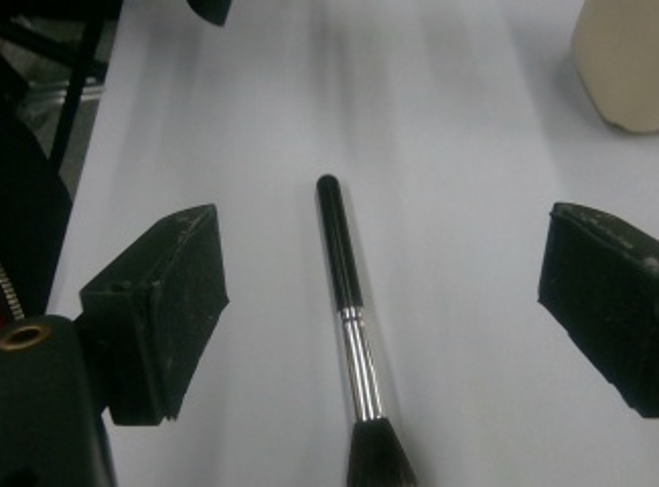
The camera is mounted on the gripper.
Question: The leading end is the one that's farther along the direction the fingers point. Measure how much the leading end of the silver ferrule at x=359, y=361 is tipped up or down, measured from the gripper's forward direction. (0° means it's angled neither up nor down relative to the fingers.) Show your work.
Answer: Ends: upper x=350, y=307; lower x=370, y=419
Axis, lower to upper (right, down, forward): (-0.15, -0.86, 0.49)
Fingers: (0.04, -0.31, 0.95)
Result: 43° up

